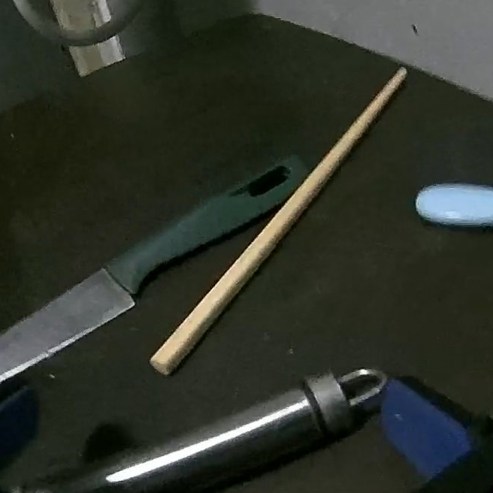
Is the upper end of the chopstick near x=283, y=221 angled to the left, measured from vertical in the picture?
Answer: No
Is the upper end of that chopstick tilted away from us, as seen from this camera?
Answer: Yes
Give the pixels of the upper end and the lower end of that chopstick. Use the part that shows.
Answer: x=406, y=69 and x=157, y=371
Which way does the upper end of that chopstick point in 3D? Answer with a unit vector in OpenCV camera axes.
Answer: (0.53, -0.62, 0.58)
